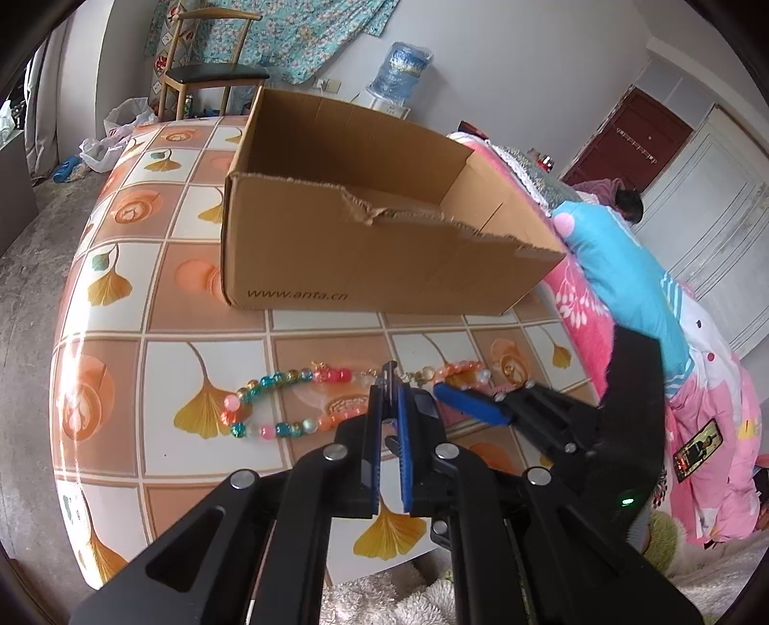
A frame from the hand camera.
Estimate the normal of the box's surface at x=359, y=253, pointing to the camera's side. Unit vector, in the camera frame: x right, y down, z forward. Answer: [0.24, 0.84, -0.49]
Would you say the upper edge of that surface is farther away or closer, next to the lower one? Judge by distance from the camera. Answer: closer
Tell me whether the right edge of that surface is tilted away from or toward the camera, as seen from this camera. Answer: away from the camera
